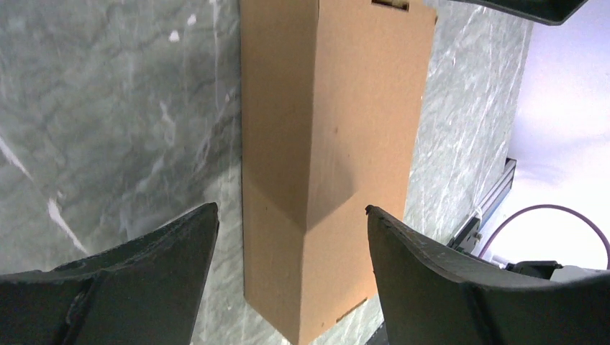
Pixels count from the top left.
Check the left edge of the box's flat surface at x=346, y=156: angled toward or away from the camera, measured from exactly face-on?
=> Toward
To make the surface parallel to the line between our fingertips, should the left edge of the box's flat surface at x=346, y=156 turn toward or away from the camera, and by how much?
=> Turn it 42 degrees away from the camera
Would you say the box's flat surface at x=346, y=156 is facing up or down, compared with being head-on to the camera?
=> Down
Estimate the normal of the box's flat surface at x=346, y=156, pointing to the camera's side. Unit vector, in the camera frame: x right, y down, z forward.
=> x=0.66, y=0.29, z=-0.69
